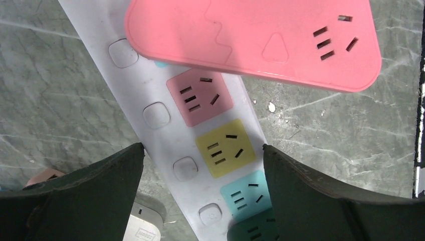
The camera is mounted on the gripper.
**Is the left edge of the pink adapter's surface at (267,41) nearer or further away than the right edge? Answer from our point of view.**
Nearer.

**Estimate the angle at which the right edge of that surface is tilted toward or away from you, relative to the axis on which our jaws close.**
7 degrees away from me.

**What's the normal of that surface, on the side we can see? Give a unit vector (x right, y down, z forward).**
x=0.11, y=0.23, z=-0.97

